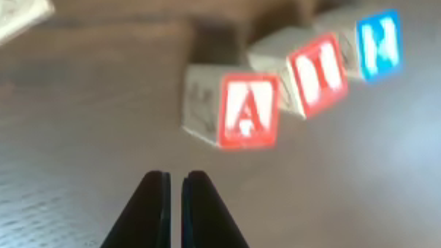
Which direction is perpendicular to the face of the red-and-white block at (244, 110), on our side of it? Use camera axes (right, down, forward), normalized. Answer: (0.56, 0.24, -0.79)
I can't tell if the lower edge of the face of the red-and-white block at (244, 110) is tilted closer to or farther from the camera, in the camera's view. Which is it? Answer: Farther.
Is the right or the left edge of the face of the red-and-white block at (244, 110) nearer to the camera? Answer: The left edge.
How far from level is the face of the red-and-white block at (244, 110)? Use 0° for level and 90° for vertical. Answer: 1°.
